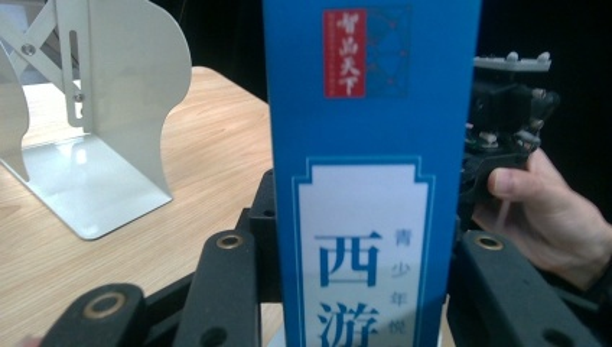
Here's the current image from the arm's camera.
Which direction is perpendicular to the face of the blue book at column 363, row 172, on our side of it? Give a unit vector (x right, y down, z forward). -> (-0.04, 0.33, -0.94)
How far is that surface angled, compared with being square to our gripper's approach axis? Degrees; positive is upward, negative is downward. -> -2
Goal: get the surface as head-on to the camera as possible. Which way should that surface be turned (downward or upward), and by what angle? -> Turn it 19° up
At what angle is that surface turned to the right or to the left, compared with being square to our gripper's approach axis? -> 2° left
